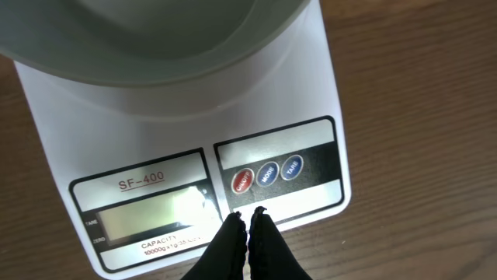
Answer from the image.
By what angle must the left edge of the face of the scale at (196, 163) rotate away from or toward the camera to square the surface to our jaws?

Turn it 9 degrees away from the camera

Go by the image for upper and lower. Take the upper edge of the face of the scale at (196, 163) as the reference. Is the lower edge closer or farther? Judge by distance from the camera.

Farther

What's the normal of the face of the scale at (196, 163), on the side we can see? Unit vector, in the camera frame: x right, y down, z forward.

[0.16, 0.18, -0.97]

